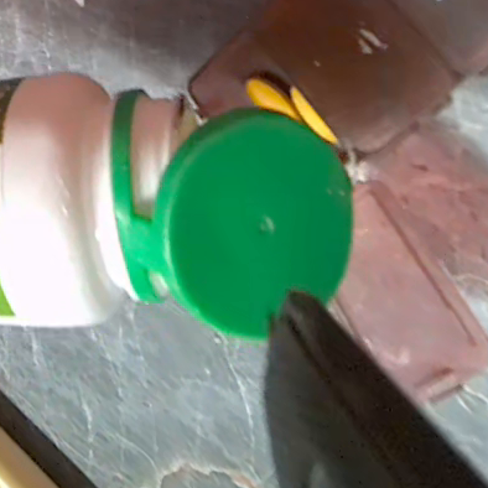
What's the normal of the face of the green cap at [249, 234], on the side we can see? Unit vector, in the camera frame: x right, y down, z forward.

(0.40, 0.29, -0.87)

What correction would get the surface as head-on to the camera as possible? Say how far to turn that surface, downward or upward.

Turn it upward by 18°

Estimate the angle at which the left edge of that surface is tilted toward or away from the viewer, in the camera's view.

Toward the viewer by 25°

